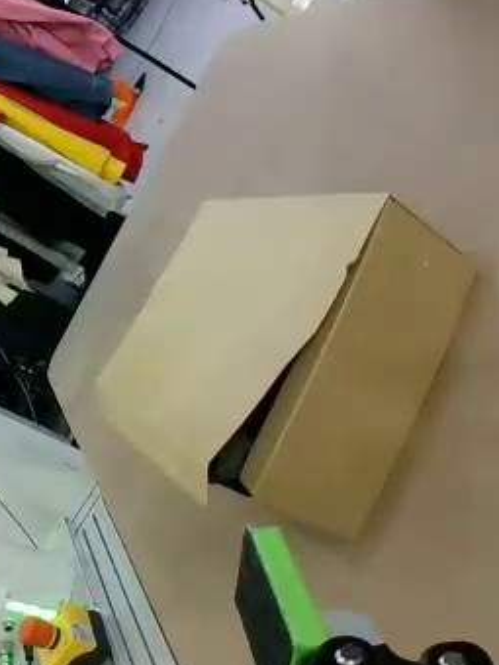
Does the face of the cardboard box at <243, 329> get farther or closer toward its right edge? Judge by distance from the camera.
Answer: Closer.
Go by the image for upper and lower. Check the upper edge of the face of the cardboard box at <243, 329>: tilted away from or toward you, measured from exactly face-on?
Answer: Away.
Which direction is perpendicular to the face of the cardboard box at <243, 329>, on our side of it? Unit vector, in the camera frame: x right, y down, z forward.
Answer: x=-0.76, y=-0.44, z=-0.48
